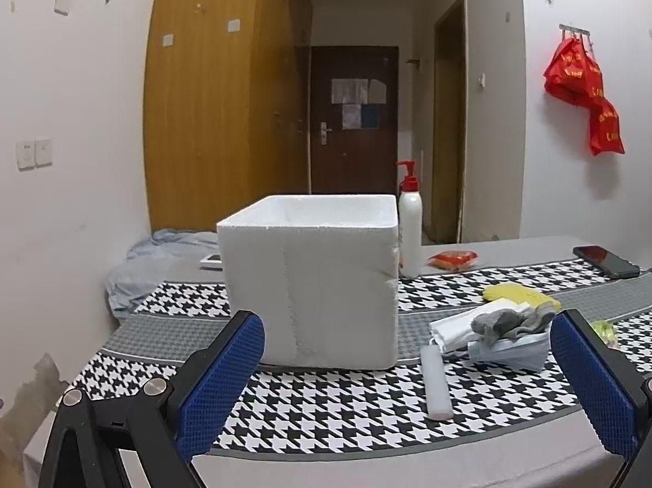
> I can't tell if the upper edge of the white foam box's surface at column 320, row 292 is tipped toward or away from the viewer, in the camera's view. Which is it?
Toward
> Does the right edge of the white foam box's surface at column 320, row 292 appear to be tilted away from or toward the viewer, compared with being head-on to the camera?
Toward
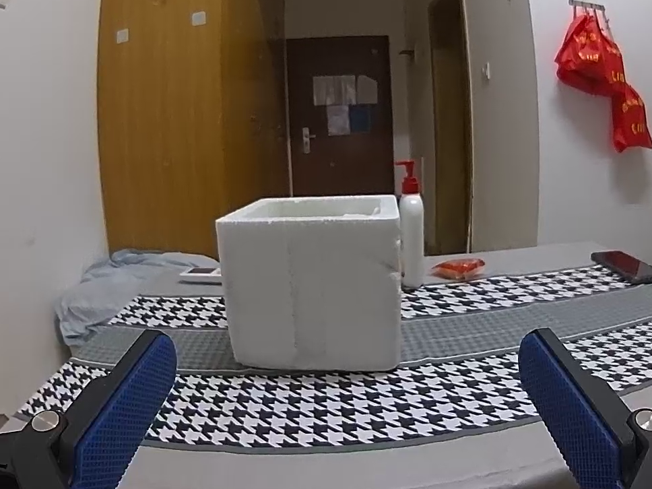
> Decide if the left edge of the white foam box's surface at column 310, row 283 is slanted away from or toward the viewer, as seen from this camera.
Away
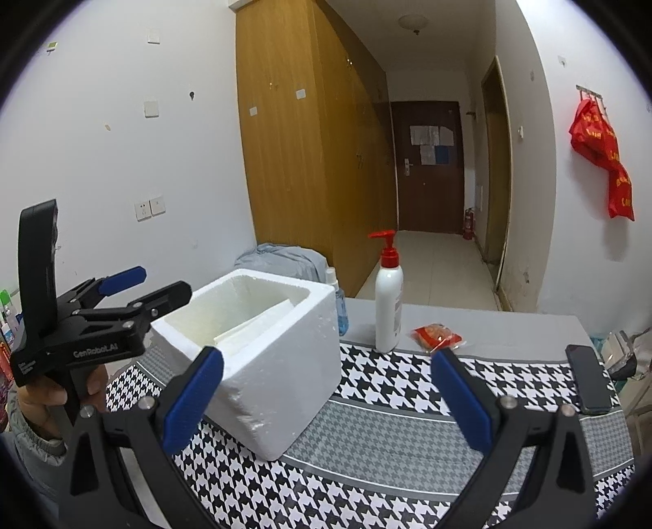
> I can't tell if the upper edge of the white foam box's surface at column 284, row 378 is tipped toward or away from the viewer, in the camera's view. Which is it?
Toward
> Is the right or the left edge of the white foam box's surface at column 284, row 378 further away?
Right
